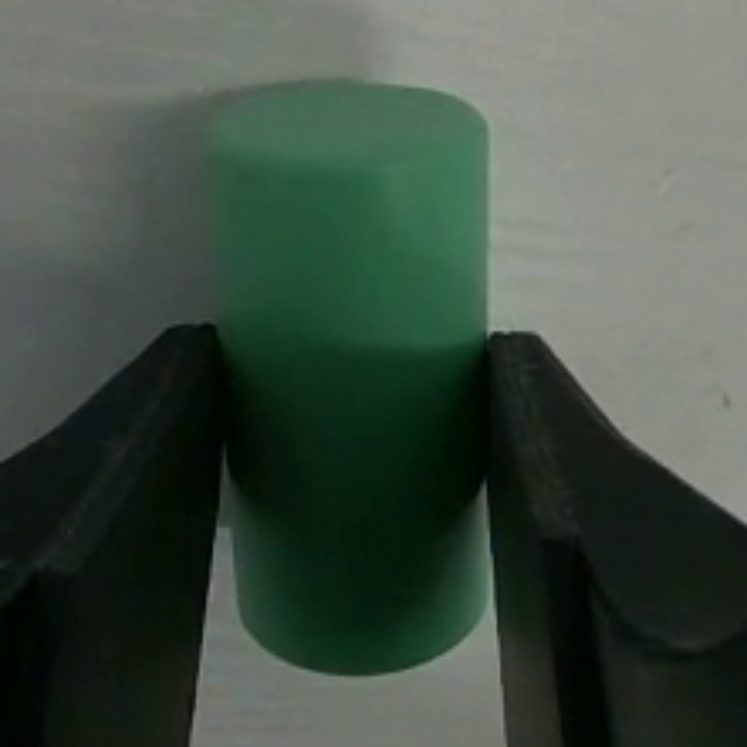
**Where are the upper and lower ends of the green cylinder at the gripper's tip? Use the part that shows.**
x=337, y=83 and x=363, y=673

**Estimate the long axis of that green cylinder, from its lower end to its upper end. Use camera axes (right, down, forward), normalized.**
(-0.03, -0.88, -0.47)

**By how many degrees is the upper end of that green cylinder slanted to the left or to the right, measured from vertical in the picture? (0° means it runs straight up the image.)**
Left by 3 degrees

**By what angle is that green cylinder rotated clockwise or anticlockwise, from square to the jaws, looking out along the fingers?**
Anticlockwise by 2 degrees

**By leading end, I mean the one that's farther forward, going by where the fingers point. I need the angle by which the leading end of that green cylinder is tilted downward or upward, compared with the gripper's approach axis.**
Up by 62 degrees

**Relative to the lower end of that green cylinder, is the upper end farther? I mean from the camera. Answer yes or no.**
No

